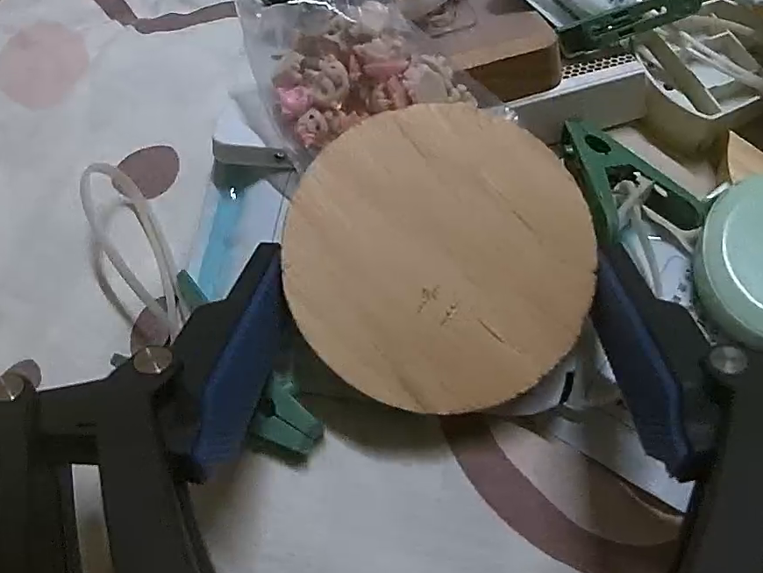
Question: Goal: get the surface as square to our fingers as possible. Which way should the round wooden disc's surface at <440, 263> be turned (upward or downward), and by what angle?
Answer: Turn it down by 39 deg.

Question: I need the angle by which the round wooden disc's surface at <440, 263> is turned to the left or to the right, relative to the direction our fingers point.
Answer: Right by 2 deg.

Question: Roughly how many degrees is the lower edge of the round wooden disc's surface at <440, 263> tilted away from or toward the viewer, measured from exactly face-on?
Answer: Toward by 8 deg.

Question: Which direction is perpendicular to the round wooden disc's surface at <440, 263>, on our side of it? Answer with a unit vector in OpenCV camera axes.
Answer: [-0.05, -0.09, -0.99]

